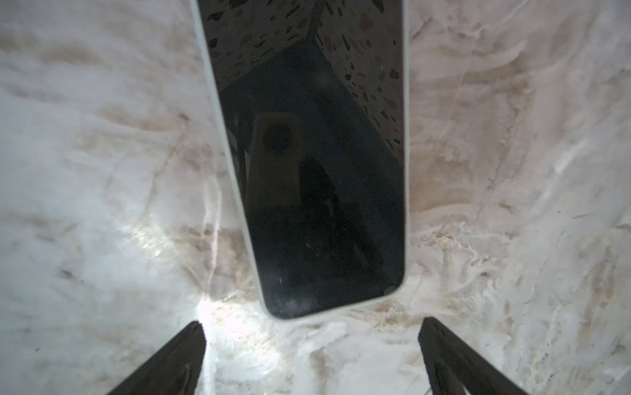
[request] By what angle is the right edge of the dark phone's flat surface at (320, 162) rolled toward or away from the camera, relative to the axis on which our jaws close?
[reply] Away by 8°
